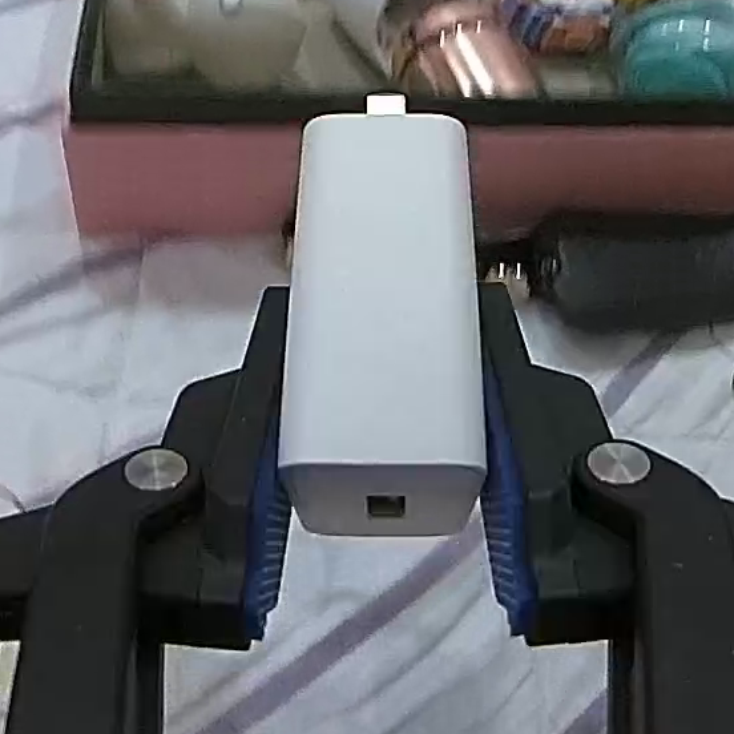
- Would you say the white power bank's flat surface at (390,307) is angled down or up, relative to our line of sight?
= up
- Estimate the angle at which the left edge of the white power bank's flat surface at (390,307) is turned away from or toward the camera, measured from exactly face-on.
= 3 degrees toward the camera
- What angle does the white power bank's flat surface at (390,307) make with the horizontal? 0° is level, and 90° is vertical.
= 10 degrees
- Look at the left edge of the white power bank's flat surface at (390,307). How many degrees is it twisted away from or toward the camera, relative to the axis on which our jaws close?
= 1 degree toward the camera
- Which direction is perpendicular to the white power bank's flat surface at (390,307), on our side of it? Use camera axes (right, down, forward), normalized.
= [0.02, -0.40, -0.91]
